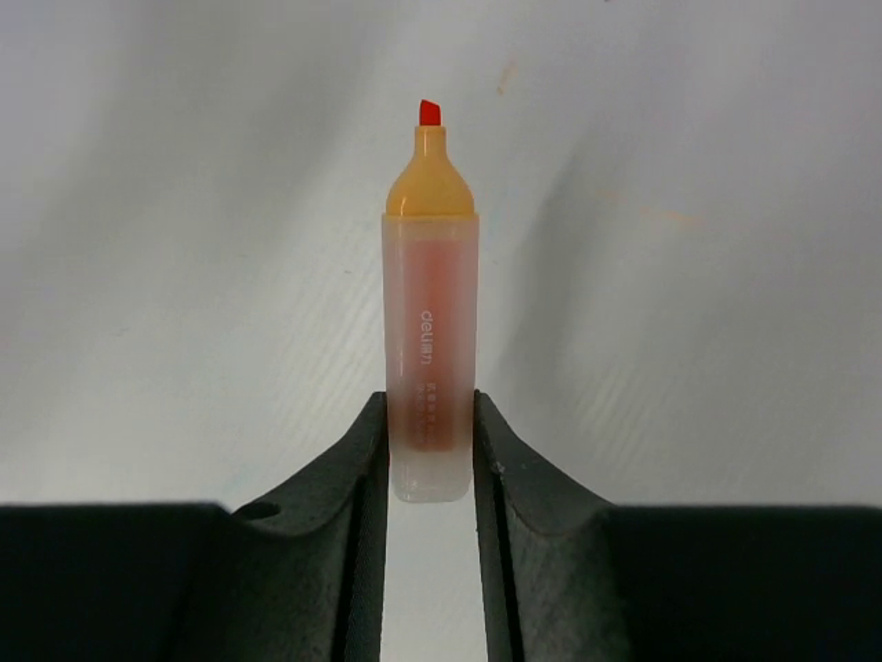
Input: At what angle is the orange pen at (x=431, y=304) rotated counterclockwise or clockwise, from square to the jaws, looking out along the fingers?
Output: 1° counterclockwise
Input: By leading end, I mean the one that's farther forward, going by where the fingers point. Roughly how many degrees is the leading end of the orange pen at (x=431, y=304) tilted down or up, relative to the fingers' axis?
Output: 57° up
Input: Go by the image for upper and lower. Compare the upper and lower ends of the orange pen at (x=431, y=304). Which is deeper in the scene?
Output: lower
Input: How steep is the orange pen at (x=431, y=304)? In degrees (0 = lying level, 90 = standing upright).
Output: 11°
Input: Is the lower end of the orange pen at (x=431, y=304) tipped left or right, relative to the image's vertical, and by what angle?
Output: 2° right
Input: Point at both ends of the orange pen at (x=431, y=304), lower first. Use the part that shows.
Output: (x=436, y=501) and (x=426, y=101)
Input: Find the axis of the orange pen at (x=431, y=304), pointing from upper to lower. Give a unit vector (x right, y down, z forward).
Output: [0.02, 0.96, 0.27]
